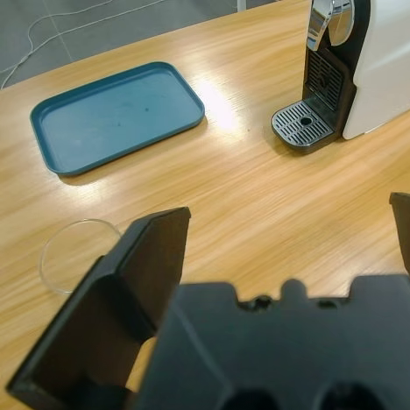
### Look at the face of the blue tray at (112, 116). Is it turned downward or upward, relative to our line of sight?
Up

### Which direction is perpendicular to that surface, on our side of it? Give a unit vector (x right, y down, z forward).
x=-0.19, y=-0.49, z=-0.85

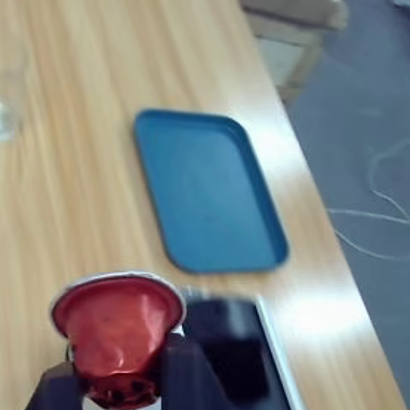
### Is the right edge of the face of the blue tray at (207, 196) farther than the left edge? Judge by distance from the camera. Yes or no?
Yes

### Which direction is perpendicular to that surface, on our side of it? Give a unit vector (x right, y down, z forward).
x=0.42, y=-0.61, z=-0.67

